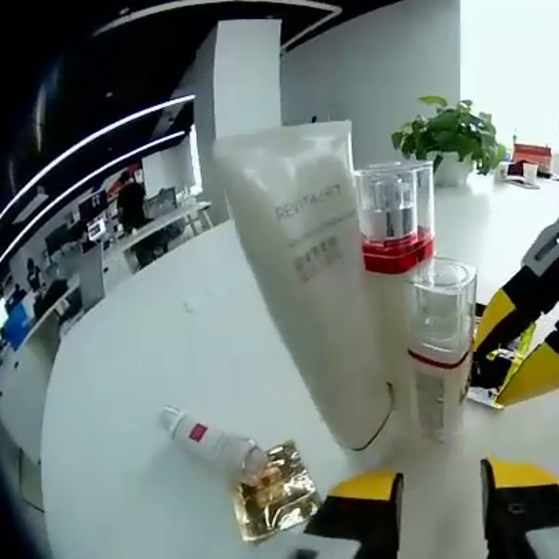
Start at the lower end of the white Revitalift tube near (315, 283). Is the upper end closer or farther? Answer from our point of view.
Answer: closer
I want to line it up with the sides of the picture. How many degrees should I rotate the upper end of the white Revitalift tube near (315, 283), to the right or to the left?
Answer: turn it to the right by 15°
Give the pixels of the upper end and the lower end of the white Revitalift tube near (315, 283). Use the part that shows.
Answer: (284, 118) and (372, 444)
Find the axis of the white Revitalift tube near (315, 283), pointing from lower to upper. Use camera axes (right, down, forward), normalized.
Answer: [-0.31, -0.89, -0.33]
